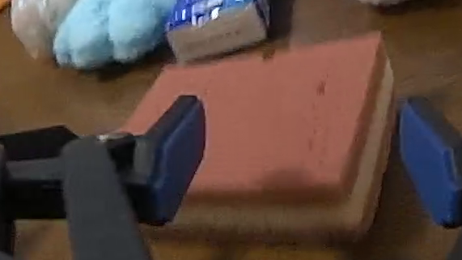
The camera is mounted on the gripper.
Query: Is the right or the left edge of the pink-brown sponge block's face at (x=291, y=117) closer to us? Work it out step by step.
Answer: Normal (right, down, forward): x=-0.41, y=-0.66, z=-0.63
Result: Right
